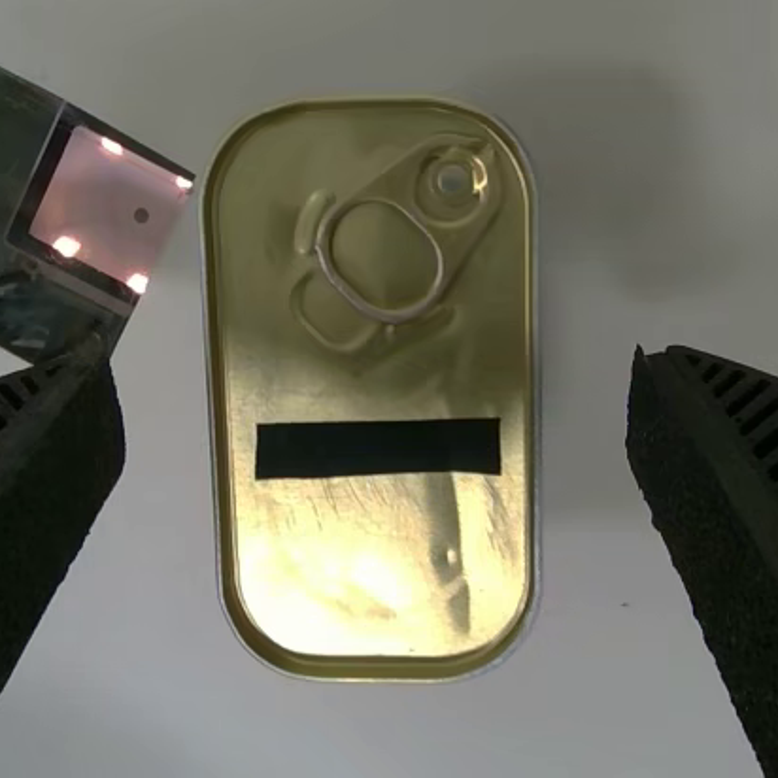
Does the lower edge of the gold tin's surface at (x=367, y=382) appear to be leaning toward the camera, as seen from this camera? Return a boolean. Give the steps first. Normal (right, down, forward): (-0.08, 0.18, -0.98)
Result: false
